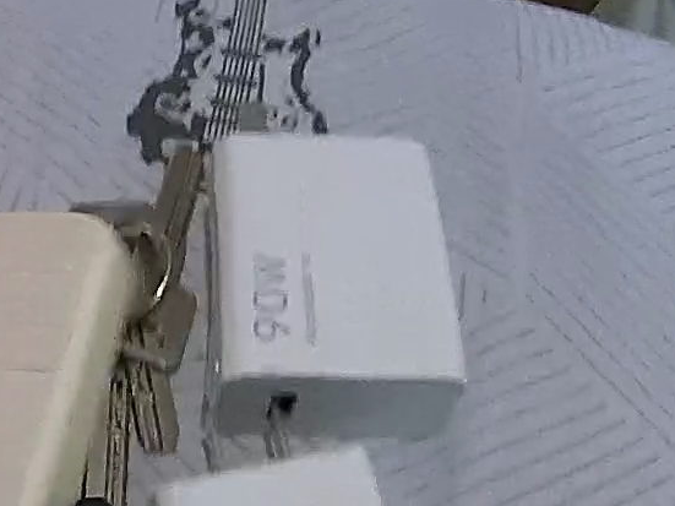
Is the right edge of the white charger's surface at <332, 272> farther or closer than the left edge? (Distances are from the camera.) farther
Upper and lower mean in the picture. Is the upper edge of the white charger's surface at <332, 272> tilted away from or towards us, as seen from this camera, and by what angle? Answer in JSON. {"direction": "away", "degrees": 32}
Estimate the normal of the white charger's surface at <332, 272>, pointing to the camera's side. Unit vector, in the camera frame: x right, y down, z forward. (0.17, -0.54, -0.83)
